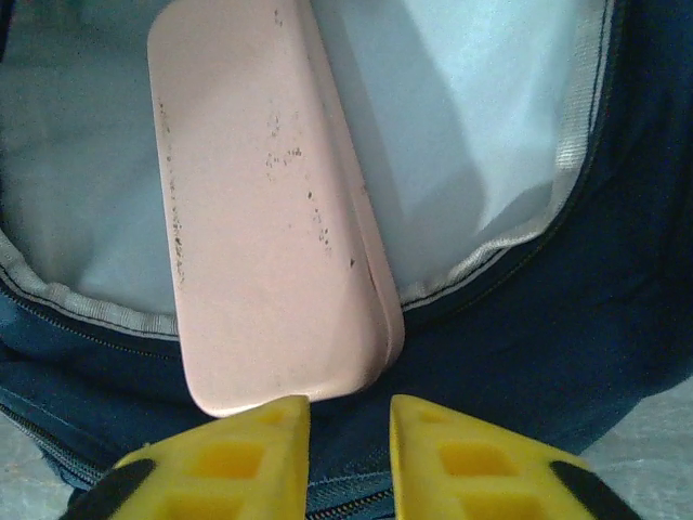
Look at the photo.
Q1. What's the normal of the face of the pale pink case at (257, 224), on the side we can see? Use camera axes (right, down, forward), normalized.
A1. x=-0.38, y=-0.11, z=-0.92

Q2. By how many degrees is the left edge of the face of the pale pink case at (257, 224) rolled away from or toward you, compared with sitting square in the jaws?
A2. 22 deg away

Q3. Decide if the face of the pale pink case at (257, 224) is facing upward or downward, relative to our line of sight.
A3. up

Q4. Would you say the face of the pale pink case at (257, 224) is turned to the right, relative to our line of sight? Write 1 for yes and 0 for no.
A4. 0

